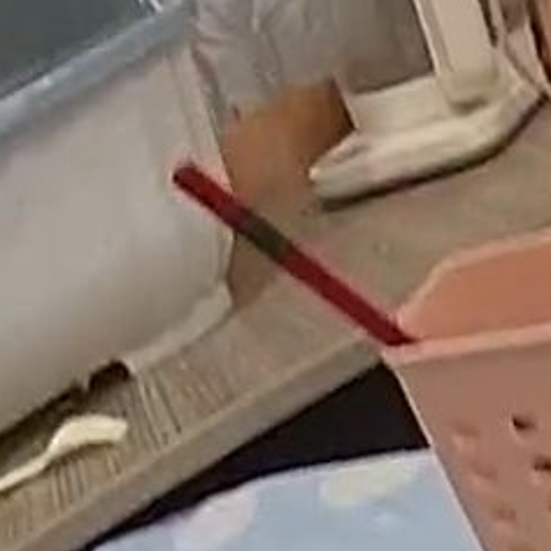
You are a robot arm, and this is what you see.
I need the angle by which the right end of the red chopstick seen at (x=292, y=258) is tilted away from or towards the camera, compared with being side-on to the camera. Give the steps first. Ends: right (x=411, y=349); left (x=175, y=166)
Axis, left to right (right, down, forward): x=0.77, y=0.57, z=0.30
Result: away by 18 degrees
